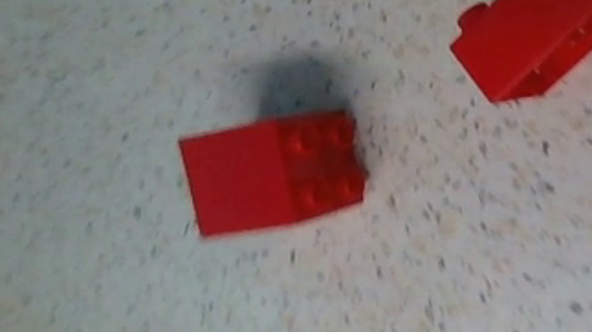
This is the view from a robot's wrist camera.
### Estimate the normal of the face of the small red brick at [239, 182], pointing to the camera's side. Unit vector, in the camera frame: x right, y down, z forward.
x=-0.66, y=0.16, z=-0.74

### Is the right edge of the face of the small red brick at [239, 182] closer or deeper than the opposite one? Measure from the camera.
Closer

